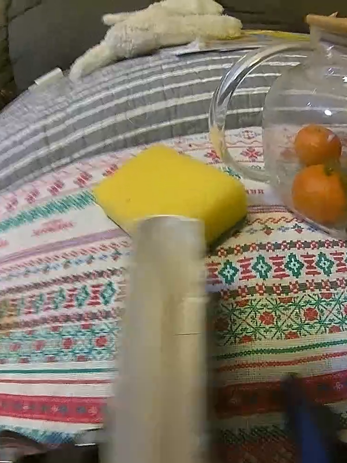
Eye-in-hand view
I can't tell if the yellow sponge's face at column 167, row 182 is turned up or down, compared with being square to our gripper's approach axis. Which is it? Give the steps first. Normal (right, down, forward): x=-0.31, y=-0.60, z=-0.74
Fingers: x=0.16, y=0.01, z=0.99
Result: up
